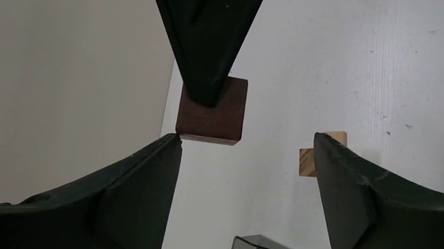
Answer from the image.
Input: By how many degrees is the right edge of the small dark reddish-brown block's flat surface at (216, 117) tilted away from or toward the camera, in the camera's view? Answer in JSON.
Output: {"direction": "away", "degrees": 4}
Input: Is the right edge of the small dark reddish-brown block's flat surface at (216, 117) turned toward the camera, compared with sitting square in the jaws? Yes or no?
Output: No.
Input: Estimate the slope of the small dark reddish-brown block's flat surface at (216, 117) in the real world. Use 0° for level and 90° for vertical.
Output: 45 deg.
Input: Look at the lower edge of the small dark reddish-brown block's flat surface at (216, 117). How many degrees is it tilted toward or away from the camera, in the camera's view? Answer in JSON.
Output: {"direction": "toward", "degrees": 5}
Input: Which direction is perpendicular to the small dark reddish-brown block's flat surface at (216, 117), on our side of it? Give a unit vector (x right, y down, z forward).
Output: x=0.09, y=-0.06, z=-0.99
